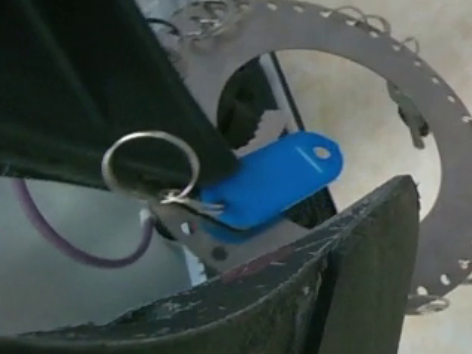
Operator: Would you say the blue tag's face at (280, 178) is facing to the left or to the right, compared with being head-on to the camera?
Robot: Right
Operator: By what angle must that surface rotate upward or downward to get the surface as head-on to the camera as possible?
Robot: Turn it down by 33°
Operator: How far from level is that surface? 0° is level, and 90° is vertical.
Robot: 50°
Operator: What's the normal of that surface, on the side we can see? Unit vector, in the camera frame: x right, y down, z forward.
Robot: x=0.20, y=-0.53, z=-0.83
